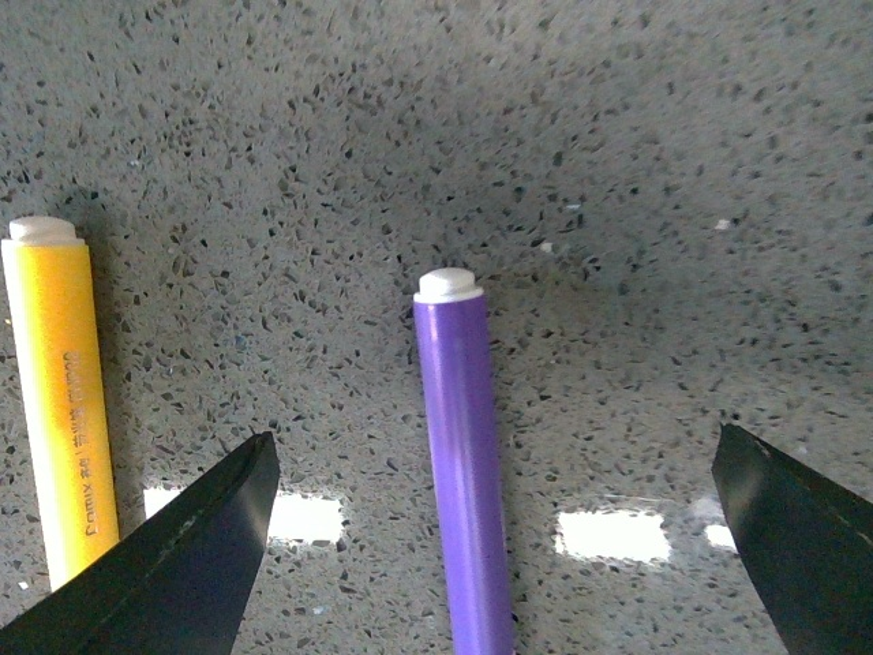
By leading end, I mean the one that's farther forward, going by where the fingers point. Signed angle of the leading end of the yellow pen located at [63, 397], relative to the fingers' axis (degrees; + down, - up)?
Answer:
-71
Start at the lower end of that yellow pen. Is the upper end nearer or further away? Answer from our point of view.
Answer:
Nearer
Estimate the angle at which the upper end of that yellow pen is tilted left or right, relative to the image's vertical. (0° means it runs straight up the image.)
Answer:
6° left
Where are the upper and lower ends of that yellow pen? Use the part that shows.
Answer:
[43, 217] and [84, 580]
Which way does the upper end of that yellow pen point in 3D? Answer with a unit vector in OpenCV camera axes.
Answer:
x=0.02, y=-0.98, z=-0.17
